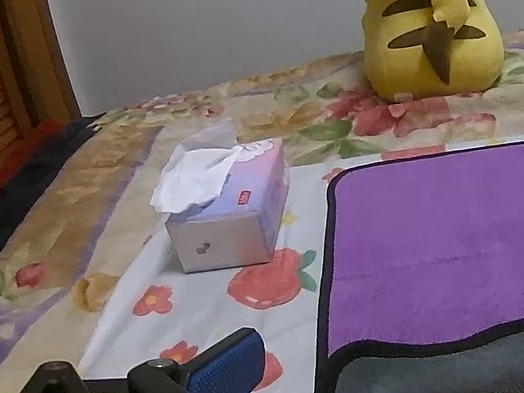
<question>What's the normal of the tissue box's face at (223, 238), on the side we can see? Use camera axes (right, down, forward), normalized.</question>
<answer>(-0.17, 0.47, -0.87)</answer>
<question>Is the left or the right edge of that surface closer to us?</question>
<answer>The right edge.</answer>
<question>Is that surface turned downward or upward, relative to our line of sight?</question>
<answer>Downward.</answer>
